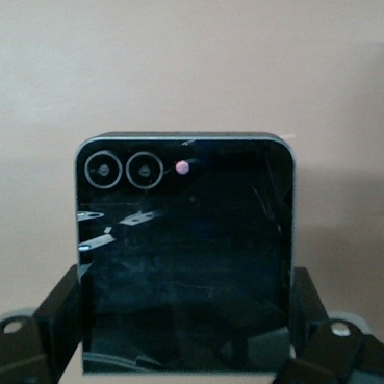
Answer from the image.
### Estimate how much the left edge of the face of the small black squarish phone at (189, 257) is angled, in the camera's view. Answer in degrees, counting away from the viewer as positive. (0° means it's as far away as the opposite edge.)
2

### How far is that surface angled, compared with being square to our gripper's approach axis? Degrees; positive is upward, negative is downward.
3

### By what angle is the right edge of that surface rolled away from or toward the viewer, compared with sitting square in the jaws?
2° away.

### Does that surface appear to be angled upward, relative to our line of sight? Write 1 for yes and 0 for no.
0

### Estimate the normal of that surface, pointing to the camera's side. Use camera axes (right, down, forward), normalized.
x=-0.02, y=0.20, z=-0.98

